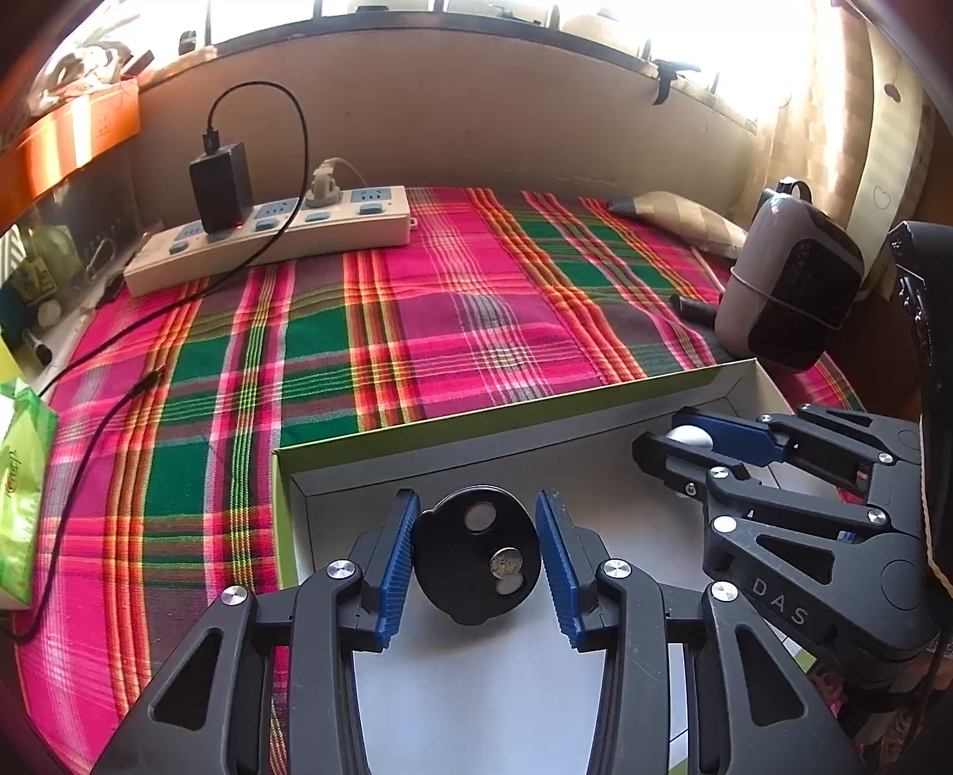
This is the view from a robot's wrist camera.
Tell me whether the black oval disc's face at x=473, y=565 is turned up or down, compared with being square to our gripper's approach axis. up
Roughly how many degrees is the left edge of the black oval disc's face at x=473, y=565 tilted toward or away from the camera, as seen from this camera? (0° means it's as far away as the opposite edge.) 14 deg toward
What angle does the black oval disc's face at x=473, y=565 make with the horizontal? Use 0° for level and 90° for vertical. 35 deg
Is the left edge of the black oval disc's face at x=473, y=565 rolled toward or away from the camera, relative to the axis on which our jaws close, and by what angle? 12 deg toward
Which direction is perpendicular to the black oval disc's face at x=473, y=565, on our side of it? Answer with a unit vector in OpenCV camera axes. [0.23, -0.11, -0.97]
